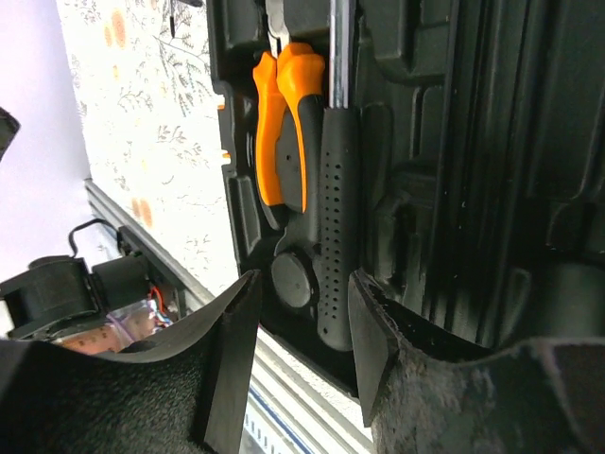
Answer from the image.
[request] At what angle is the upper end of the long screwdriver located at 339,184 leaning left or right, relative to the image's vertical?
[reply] right by 1°
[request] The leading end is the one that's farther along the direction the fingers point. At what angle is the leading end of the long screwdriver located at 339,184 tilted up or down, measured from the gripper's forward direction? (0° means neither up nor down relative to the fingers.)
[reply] up by 61°
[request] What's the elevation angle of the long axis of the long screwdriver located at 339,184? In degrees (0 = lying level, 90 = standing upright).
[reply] 4°
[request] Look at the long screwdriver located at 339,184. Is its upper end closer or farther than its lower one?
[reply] closer
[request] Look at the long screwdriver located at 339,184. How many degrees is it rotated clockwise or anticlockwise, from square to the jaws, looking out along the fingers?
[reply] 0°
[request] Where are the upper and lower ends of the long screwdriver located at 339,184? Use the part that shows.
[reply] 343,0 and 335,350
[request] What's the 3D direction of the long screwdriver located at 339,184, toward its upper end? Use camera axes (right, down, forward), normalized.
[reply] x=-0.01, y=-0.94, z=-0.34
